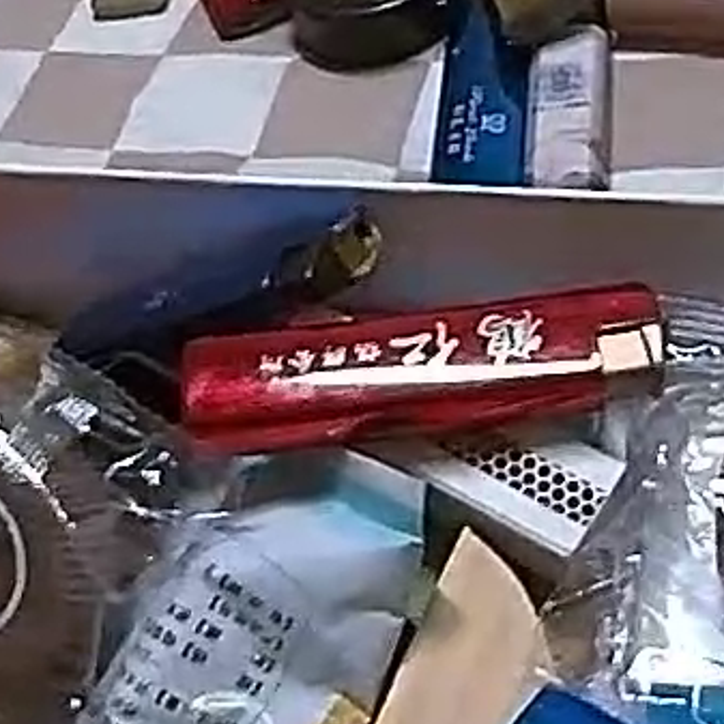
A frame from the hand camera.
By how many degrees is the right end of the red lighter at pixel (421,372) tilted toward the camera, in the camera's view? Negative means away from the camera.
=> 4
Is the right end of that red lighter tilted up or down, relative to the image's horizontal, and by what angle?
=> Up by 8°.
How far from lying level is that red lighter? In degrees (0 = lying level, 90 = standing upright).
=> 5°.
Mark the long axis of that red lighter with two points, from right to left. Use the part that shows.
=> (664,335) and (177,403)
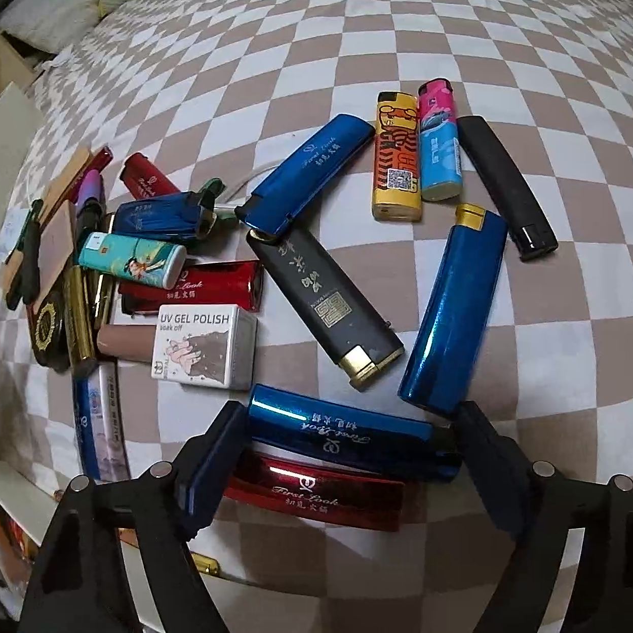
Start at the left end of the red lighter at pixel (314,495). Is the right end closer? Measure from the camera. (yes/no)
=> Yes.
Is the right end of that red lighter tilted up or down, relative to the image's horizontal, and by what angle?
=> Down by 12°.
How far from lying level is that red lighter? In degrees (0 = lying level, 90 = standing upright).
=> 1°.
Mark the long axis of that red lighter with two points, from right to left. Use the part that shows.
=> (401,509) and (230,472)
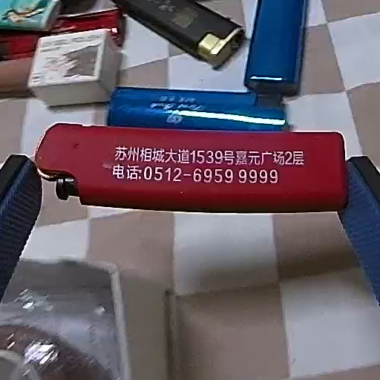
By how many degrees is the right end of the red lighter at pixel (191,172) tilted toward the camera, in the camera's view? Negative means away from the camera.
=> 2
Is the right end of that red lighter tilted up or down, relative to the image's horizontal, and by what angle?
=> Down by 2°.
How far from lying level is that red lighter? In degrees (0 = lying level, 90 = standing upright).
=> 13°.
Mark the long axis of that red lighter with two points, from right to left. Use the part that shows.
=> (350,172) and (33,161)
